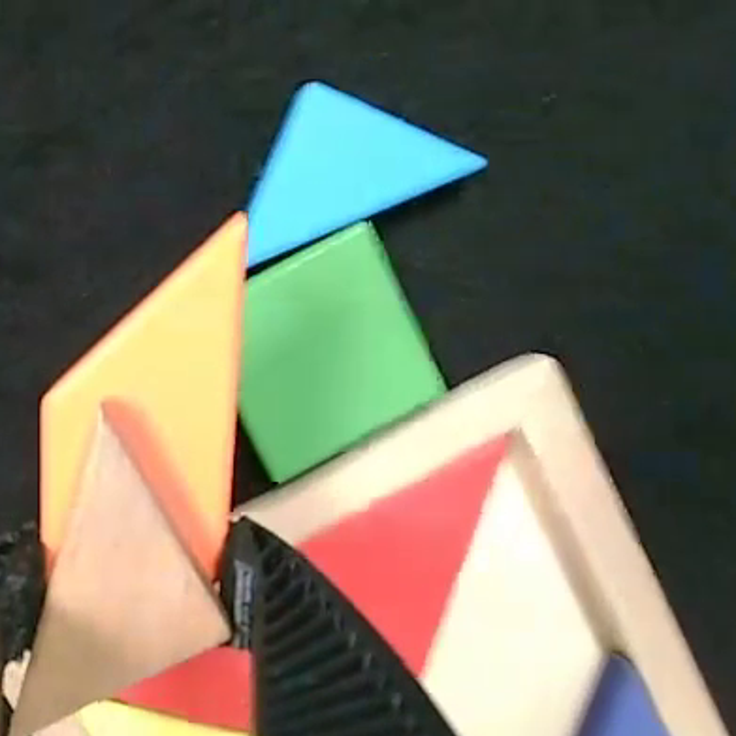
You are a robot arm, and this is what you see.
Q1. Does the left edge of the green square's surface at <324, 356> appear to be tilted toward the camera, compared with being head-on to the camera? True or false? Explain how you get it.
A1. Normal (right, down, forward): [0.30, 0.16, -0.94]
Result: true

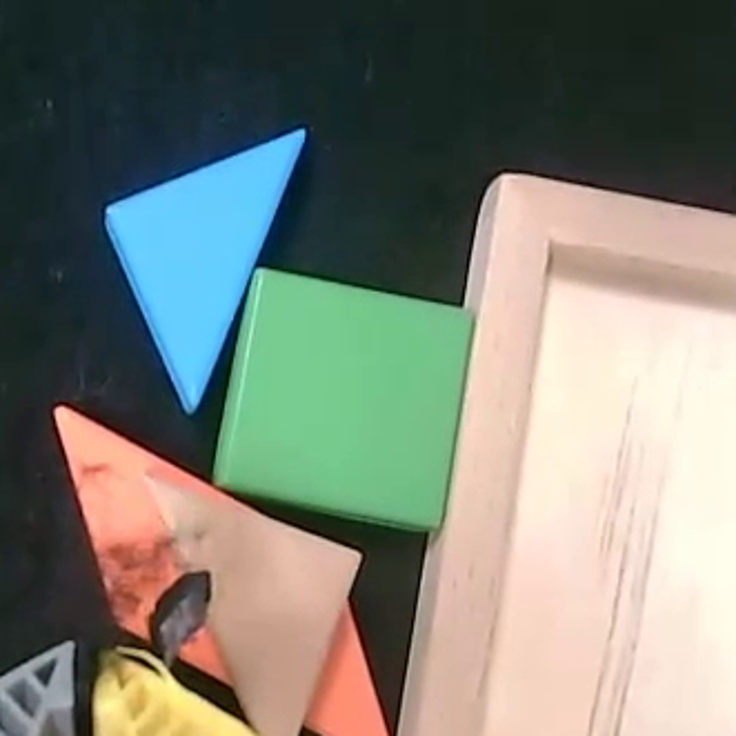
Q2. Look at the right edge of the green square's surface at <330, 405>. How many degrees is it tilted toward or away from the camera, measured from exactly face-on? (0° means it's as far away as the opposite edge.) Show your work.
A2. Normal (right, down, forward): [0.29, -0.17, -0.94]
Result: away from the camera by 15°

